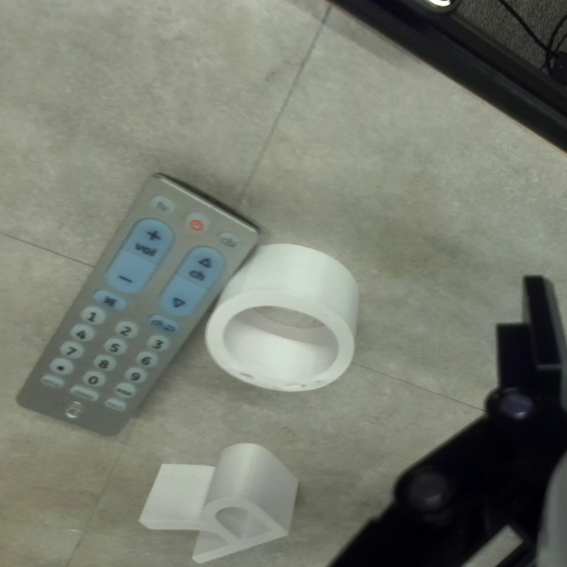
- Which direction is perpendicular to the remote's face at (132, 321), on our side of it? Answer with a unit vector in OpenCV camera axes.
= x=-0.13, y=0.53, z=-0.83
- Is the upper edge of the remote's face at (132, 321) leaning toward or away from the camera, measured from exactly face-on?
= Toward the camera
